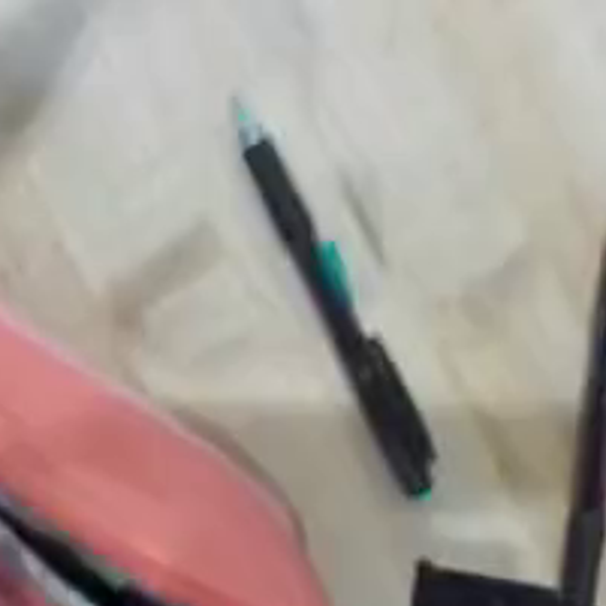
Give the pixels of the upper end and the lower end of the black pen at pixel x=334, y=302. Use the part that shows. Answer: x=234, y=105 and x=430, y=492
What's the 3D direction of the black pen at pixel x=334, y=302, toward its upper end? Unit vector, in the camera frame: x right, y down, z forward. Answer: x=-0.46, y=-0.89, z=-0.01
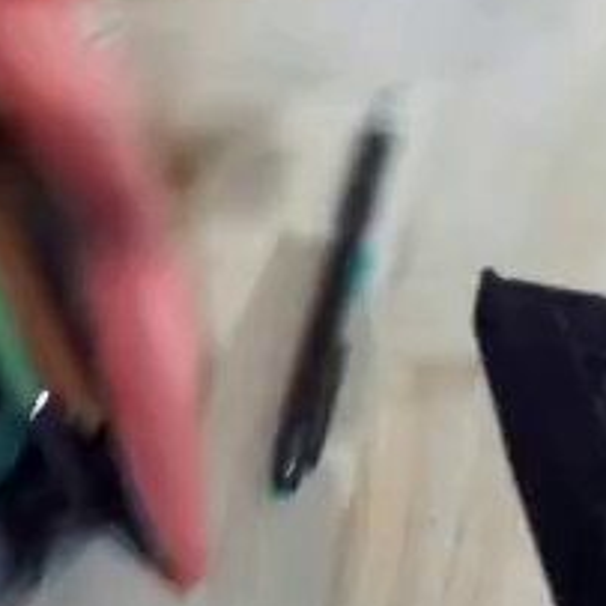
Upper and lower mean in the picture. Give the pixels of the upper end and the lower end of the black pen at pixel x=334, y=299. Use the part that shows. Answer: x=383, y=103 and x=285, y=496
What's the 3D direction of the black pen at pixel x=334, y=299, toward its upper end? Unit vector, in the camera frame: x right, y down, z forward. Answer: x=0.24, y=-0.96, z=-0.15
